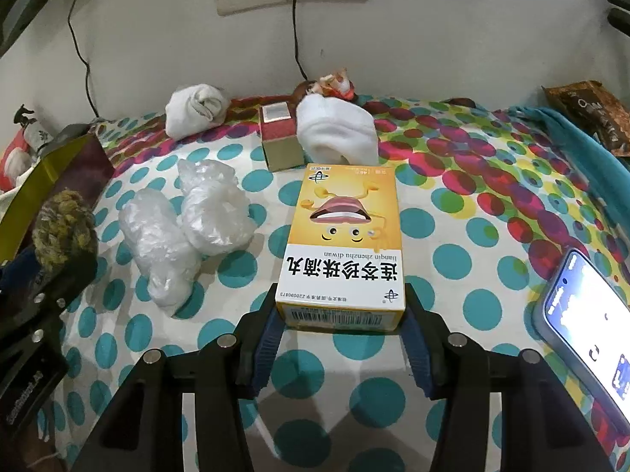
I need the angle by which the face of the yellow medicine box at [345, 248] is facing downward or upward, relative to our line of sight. Up by 33 degrees
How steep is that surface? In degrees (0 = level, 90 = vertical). 1 degree
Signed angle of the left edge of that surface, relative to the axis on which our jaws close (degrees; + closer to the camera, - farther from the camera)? 0
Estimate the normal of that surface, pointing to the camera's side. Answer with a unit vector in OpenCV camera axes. (-0.08, -0.59, -0.81)
